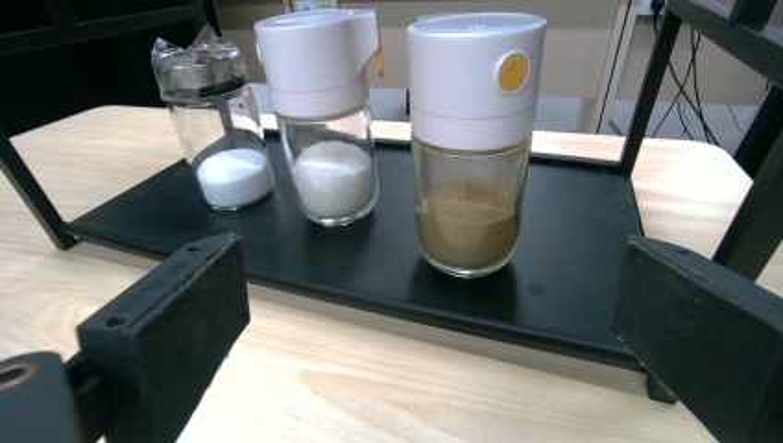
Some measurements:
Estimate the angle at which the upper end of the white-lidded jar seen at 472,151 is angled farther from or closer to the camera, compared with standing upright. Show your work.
Ends: upper 476,13; lower 468,276
Axis, lower to upper (right, down, forward): x=-0.09, y=-0.82, z=-0.57
Up: x=-0.05, y=-0.83, z=-0.56
Result: 1 degree closer
